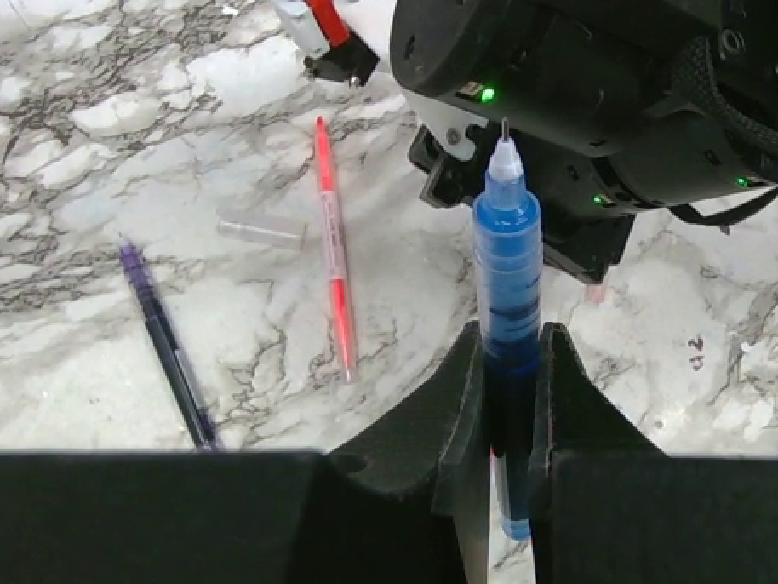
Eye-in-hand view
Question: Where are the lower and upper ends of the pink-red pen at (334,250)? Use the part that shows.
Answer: (350,381) and (319,118)

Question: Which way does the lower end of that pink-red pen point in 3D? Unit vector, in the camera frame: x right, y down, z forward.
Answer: [0.13, 0.97, -0.19]

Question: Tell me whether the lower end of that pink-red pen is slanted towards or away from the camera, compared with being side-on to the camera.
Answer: Towards the camera

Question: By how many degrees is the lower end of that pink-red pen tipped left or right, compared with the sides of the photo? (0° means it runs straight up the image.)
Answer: 7° right

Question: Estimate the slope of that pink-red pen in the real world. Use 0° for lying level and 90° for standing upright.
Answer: 1°

